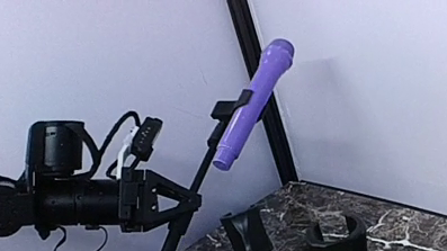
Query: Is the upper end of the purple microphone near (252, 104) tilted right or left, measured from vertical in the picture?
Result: right
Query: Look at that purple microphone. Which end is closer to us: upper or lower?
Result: lower
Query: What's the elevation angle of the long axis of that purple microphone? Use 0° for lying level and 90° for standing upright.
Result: 32°
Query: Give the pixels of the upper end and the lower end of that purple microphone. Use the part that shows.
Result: (288, 41) and (220, 169)
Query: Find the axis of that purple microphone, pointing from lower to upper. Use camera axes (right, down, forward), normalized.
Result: x=0.41, y=-0.80, z=0.43
